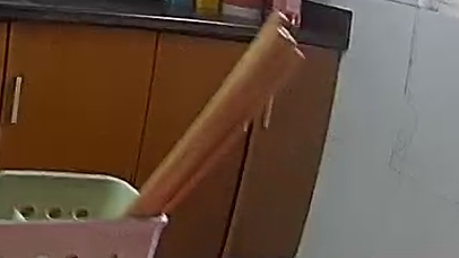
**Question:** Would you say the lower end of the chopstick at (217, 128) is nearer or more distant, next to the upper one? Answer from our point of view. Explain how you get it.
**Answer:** Ends: lower (134, 221); upper (294, 30)
Axis, upper to lower (right, down, forward): [-0.67, 0.72, 0.16]
Result: More distant

